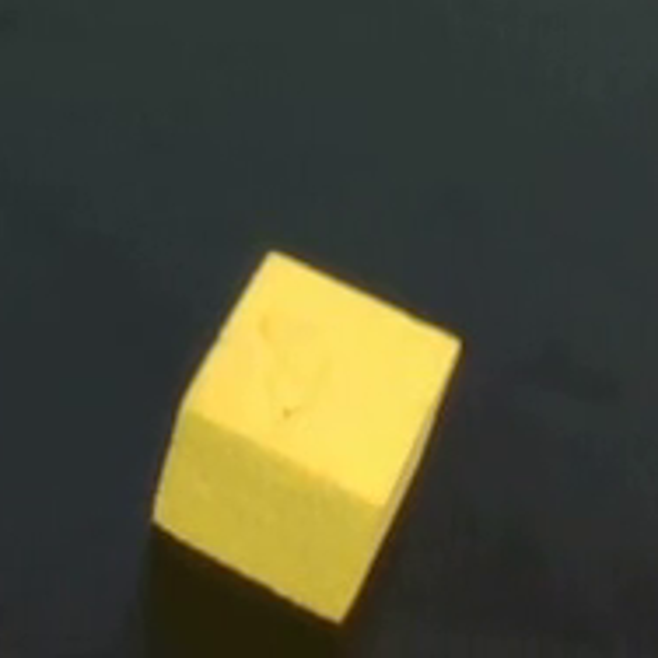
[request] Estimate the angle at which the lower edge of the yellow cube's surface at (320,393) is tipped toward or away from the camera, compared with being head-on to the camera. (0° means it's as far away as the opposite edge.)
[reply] toward by 35°
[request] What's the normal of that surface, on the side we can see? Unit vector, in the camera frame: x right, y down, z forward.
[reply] (0.22, -0.59, -0.78)
